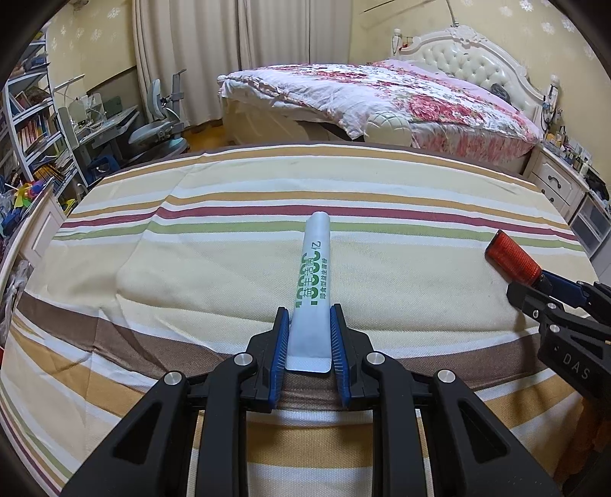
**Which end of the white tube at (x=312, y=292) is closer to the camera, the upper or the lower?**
lower

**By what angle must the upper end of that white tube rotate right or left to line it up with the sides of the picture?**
turn it 4 deg left

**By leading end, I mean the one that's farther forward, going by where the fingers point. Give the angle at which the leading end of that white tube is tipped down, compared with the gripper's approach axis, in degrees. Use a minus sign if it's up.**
-40

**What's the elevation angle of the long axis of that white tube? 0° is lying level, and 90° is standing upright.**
5 deg

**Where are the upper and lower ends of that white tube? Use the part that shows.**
(x=317, y=211) and (x=306, y=373)

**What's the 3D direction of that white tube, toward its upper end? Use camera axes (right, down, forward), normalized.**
(0.08, -0.80, 0.60)

